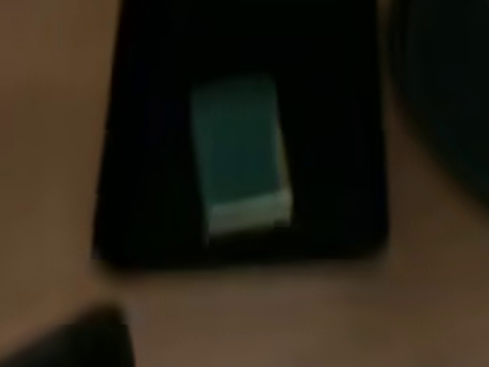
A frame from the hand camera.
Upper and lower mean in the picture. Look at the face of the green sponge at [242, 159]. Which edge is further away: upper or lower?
Upper.
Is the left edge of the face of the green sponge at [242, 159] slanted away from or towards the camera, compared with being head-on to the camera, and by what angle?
Away by 11 deg.
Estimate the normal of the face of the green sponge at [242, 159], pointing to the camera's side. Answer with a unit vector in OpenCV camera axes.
(-0.18, -0.26, -0.95)
